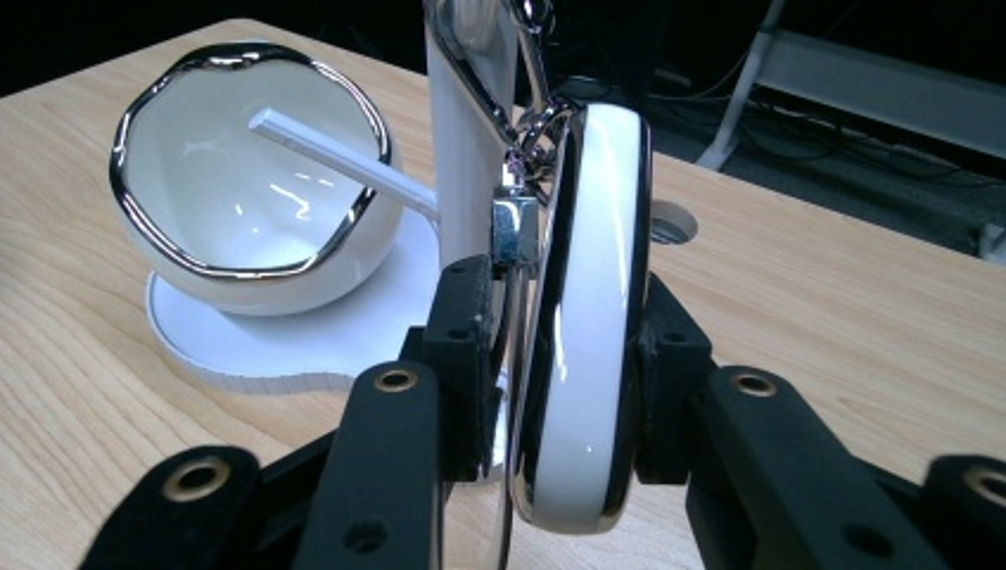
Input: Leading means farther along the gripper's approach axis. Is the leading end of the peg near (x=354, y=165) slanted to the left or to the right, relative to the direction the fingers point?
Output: Right
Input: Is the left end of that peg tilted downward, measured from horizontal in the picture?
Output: No
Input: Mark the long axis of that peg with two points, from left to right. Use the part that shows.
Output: (x=253, y=115) and (x=444, y=209)
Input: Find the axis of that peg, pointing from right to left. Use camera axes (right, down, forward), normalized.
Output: [-0.82, -0.37, -0.44]
